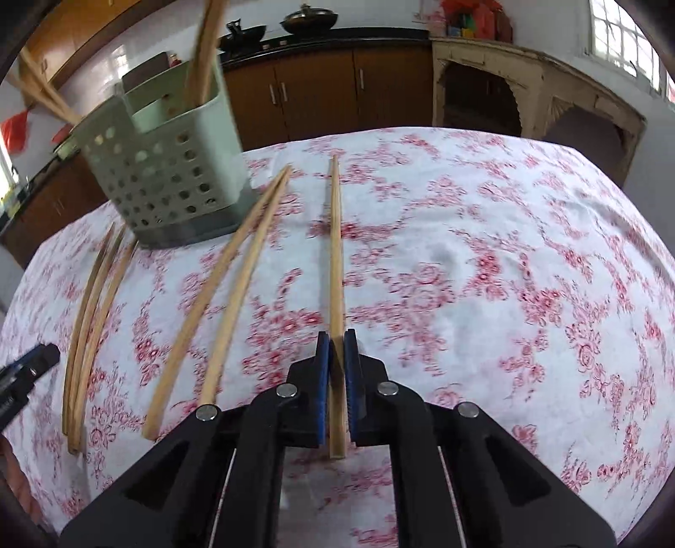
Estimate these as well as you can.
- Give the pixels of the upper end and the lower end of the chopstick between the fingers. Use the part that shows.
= (x=335, y=155) and (x=339, y=458)
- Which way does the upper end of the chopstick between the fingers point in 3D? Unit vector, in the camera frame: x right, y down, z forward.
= (-0.01, -0.77, 0.64)
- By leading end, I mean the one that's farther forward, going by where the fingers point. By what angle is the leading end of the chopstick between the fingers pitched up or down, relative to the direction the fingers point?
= Up by 35 deg.
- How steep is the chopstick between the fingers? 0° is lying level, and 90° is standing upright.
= 1 deg.
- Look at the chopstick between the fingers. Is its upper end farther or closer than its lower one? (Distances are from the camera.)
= Farther.
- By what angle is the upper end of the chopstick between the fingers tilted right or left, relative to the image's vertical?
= Left by 1 deg.
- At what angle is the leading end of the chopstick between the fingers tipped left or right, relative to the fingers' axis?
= Left by 1 deg.
